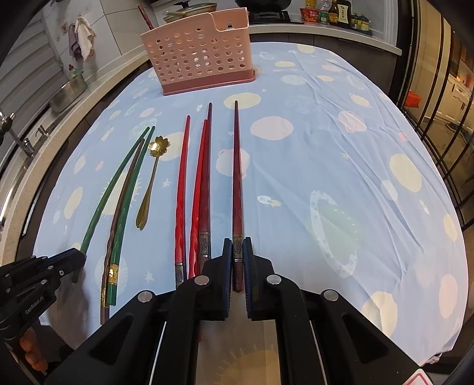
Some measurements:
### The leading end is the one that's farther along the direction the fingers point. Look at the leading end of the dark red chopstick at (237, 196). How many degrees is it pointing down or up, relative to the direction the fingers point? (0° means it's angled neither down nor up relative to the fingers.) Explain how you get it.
Ends: upper (236, 100); lower (238, 292)
Axis, lower to upper (right, down, forward): x=-0.01, y=-0.81, z=0.59
Fingers: x=0.01, y=-0.22, z=0.98
Result: Up by 41°

